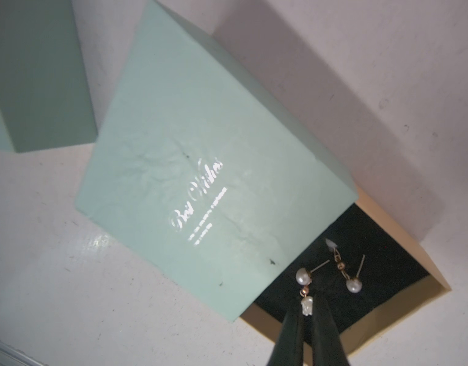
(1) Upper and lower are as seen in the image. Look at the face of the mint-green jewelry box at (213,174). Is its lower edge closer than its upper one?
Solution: nope
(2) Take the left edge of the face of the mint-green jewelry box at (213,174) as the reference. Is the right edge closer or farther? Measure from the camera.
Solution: closer
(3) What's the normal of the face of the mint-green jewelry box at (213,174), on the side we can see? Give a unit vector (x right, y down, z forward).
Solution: [-0.34, 0.30, -0.89]
